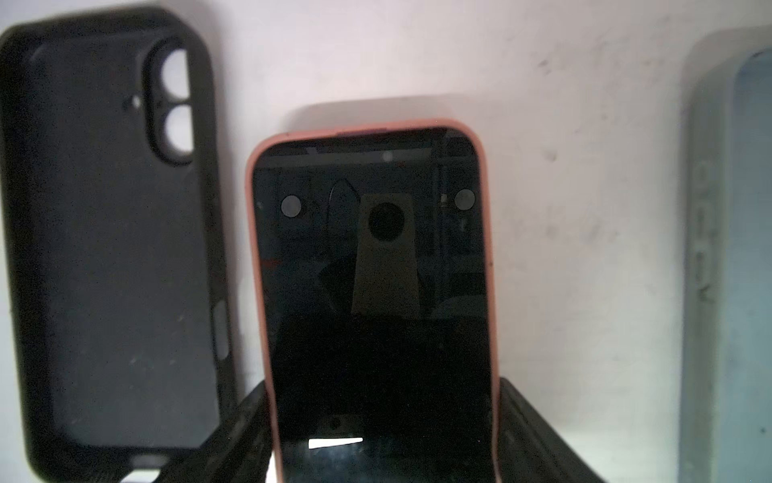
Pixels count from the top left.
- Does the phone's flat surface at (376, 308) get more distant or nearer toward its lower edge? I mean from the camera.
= More distant.
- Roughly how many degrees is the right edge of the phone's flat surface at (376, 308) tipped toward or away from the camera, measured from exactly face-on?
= Toward the camera by 3 degrees.
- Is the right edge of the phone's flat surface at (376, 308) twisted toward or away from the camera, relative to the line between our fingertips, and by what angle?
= Toward the camera by 2 degrees.
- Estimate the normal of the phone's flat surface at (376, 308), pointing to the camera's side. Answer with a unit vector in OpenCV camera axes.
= [-0.02, 0.10, -0.99]
